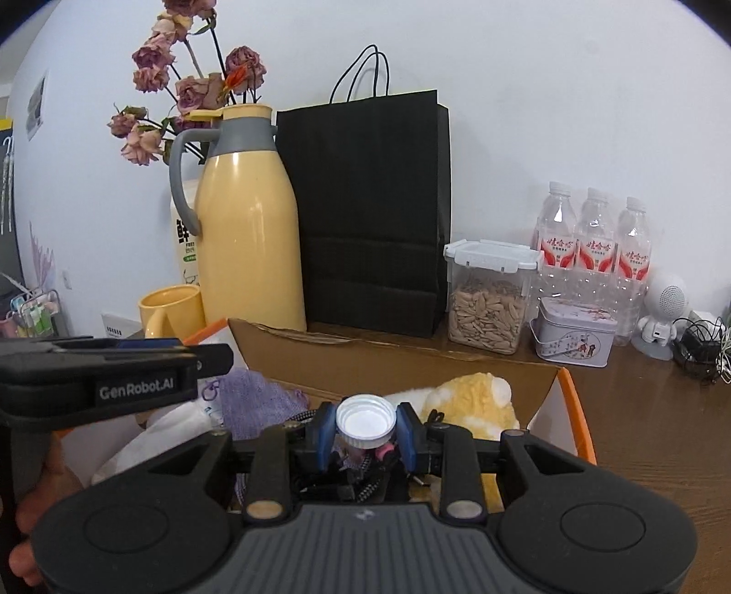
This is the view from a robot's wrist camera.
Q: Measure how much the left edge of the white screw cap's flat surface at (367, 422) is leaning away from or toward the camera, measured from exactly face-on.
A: Toward the camera by 2°.
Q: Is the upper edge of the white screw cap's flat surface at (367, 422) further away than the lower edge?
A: Yes.
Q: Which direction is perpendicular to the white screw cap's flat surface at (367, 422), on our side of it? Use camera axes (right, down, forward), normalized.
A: (0.03, -0.80, -0.59)
